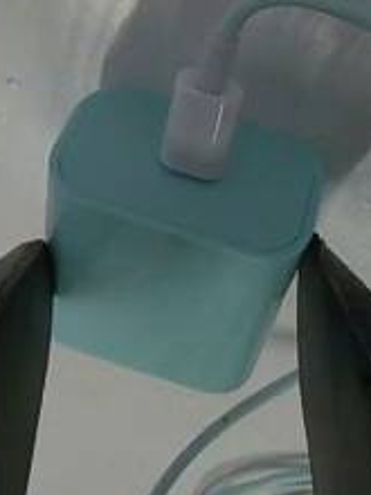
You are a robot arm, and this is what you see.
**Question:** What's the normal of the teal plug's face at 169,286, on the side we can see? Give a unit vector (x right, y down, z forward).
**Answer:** [-0.29, 0.71, -0.64]

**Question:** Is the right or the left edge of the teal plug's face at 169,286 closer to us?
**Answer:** the right edge

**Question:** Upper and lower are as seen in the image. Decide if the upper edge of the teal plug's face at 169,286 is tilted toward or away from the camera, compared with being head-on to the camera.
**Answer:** toward the camera

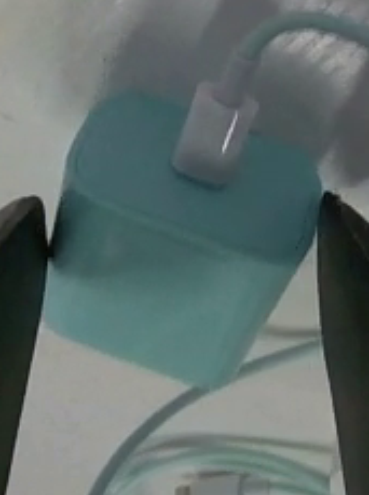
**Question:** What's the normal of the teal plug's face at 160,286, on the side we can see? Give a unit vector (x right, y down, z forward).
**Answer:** [-0.24, 0.66, -0.71]

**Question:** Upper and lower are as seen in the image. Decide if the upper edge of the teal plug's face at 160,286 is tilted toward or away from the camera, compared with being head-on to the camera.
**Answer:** toward the camera

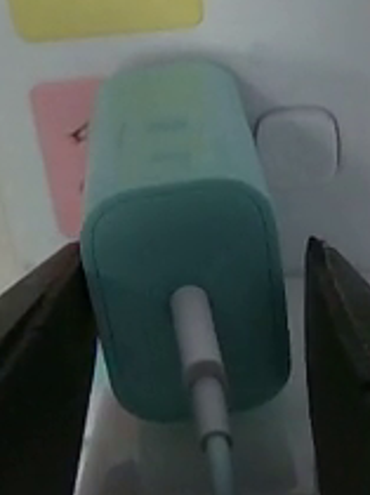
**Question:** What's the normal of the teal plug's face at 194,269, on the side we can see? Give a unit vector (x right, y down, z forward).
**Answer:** [0.04, 0.46, -0.89]

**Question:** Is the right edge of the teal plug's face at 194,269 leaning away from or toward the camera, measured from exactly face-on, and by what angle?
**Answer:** away from the camera by 3°

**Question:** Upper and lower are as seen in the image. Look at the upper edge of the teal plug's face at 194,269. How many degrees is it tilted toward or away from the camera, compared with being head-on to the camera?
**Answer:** toward the camera by 29°

